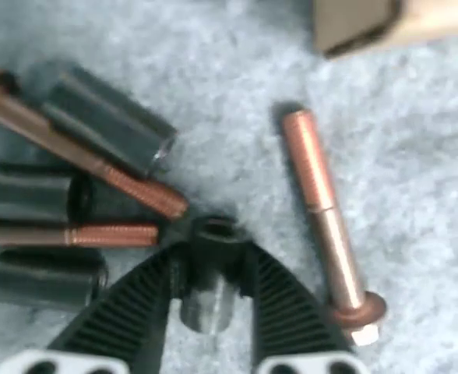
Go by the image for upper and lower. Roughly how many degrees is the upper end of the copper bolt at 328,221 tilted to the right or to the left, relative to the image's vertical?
17° to the left
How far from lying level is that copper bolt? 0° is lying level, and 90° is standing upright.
1°
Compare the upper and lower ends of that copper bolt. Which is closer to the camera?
The upper end
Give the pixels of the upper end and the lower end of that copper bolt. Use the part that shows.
294,112 and 366,344
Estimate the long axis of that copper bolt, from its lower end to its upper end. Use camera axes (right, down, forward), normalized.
[-0.34, -0.91, -0.25]
